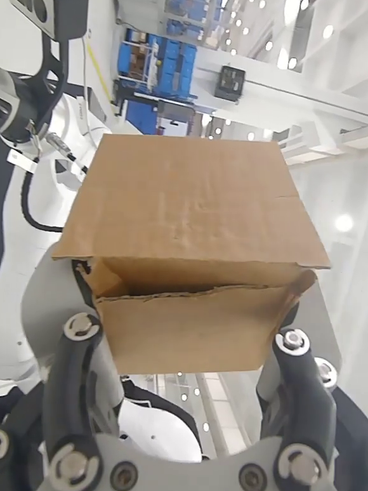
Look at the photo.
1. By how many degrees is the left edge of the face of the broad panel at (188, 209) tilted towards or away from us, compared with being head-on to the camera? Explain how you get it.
Normal (right, down, forward): x=0.02, y=-0.69, z=-0.72
Result: 3 deg towards
